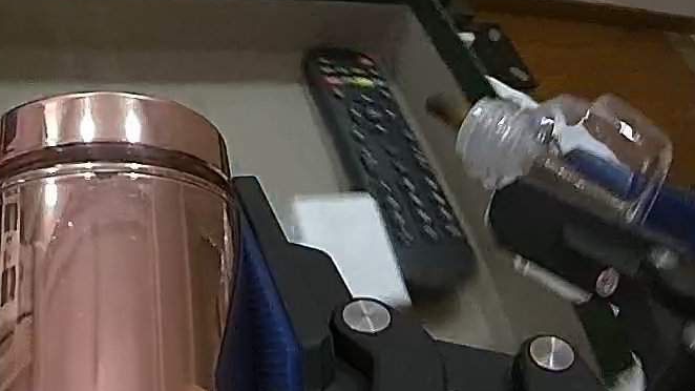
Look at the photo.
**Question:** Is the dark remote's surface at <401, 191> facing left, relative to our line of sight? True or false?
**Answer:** False.

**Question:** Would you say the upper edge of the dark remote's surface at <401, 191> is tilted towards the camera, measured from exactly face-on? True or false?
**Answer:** False.

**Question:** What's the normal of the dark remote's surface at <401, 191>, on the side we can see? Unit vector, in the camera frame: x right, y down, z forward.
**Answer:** [0.42, -0.61, -0.68]

